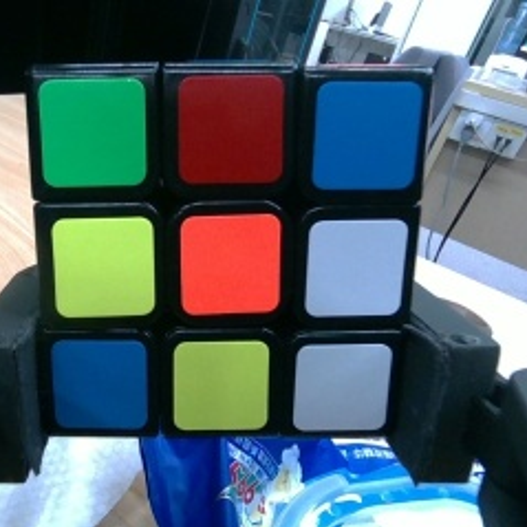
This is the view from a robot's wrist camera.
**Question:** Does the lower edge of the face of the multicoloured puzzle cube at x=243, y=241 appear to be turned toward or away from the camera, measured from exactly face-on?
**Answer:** Away

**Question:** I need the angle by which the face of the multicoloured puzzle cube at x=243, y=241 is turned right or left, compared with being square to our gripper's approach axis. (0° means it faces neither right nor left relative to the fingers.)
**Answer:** 0°

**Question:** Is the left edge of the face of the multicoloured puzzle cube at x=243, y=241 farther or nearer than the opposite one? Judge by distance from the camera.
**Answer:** Nearer

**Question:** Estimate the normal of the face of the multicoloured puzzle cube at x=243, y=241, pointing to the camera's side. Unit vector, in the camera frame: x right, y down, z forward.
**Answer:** (0.19, 0.26, -0.95)

